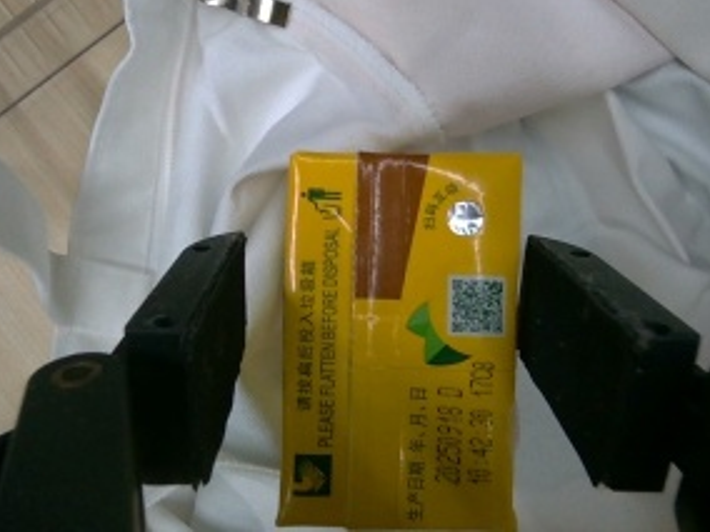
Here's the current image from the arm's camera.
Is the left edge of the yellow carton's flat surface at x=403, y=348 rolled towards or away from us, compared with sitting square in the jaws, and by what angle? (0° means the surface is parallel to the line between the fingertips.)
away by 2 deg
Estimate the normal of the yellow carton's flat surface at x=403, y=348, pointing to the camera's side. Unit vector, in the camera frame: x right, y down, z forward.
[0.02, 0.06, -1.00]
